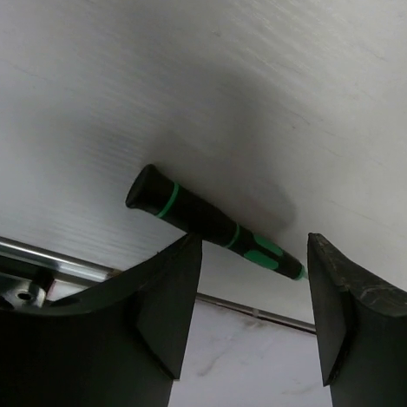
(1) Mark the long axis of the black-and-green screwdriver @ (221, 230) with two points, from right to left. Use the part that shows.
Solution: (305, 275) and (133, 182)
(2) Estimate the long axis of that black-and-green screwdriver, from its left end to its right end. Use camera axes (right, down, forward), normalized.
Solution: [0.79, 0.46, 0.41]
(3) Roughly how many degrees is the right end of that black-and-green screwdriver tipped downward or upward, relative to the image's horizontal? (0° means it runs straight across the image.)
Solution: down by 29 degrees
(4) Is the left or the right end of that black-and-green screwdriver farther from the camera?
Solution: right
